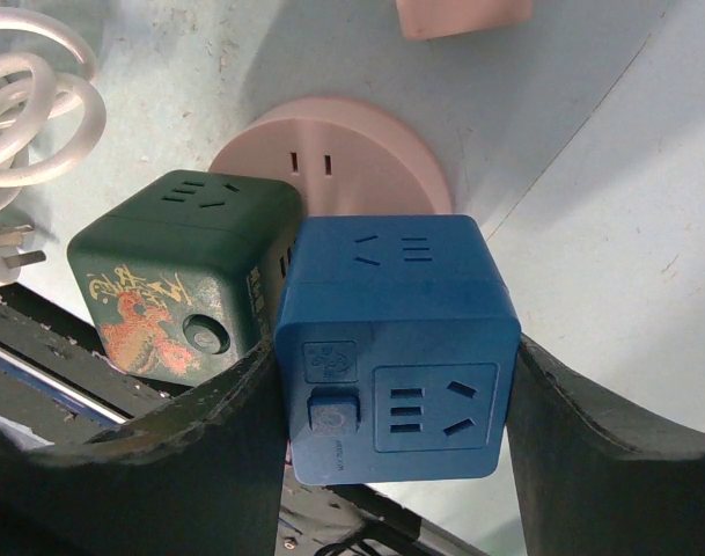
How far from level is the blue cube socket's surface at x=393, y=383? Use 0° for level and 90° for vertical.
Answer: 14°
